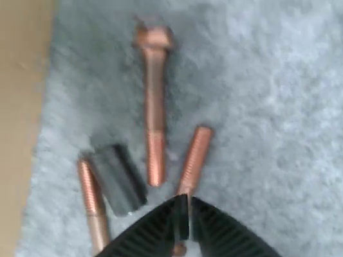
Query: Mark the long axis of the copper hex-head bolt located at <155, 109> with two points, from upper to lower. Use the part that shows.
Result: <153, 24> and <156, 186>
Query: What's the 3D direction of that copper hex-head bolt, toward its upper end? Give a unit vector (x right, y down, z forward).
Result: x=0.01, y=-0.98, z=-0.21
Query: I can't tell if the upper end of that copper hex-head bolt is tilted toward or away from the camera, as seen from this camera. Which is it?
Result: toward the camera
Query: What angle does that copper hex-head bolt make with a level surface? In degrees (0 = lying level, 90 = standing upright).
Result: 2°
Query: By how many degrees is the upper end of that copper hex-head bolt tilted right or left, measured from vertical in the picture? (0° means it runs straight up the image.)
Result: 1° left
